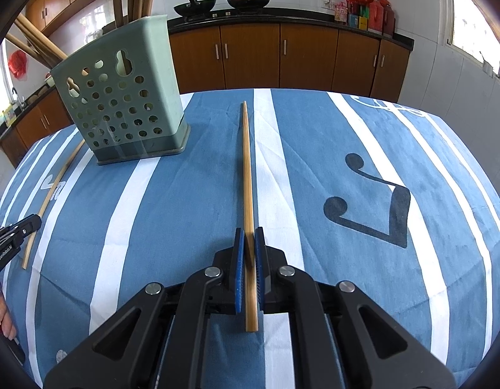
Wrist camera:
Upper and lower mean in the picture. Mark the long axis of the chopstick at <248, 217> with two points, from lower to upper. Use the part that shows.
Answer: <252, 331> and <245, 101>
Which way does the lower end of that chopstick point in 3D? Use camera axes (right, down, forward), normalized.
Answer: [0.03, 0.79, -0.61]
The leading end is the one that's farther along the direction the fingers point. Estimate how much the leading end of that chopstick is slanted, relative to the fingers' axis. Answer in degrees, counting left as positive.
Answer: 2
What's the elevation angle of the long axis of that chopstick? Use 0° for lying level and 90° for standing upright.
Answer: 0°.
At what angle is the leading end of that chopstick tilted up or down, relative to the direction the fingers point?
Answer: 35° up.
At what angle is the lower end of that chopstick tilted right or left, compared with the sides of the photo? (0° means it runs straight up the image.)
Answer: 2° right.
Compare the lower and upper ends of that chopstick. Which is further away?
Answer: The upper end.
